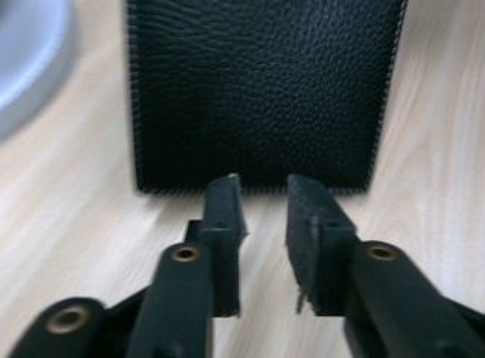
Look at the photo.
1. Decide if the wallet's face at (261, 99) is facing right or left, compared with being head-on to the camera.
Right
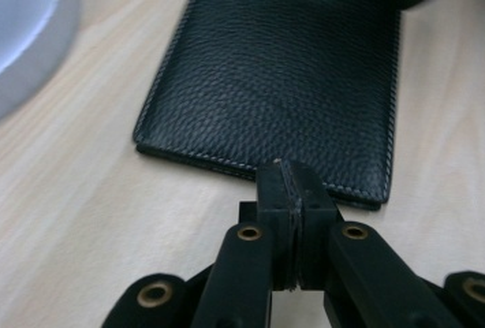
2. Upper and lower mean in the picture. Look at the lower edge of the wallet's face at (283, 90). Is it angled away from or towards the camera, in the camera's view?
Towards
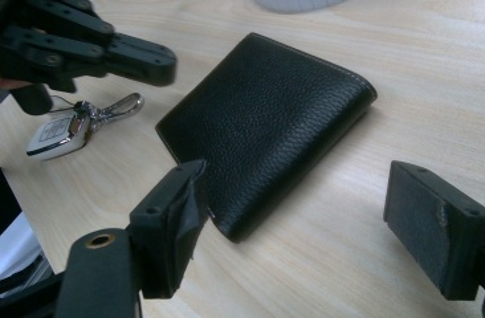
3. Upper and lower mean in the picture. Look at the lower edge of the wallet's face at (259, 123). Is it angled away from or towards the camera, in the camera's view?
Towards
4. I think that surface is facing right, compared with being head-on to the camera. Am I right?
No
